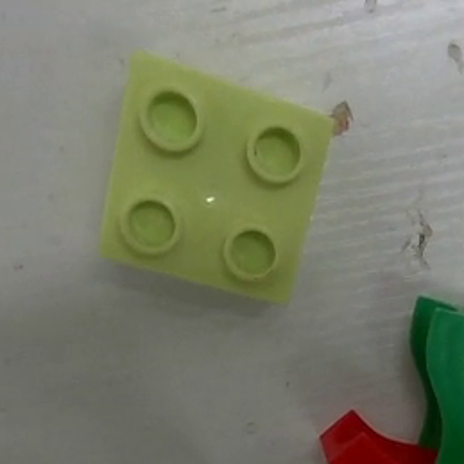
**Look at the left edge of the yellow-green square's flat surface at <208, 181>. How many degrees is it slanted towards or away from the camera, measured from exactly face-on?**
5 degrees away from the camera

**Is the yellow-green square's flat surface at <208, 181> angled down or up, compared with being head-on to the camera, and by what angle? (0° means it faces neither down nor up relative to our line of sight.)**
2 degrees down

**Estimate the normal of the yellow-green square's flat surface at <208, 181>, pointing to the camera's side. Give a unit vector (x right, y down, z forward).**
x=-0.06, y=0.09, z=-0.99

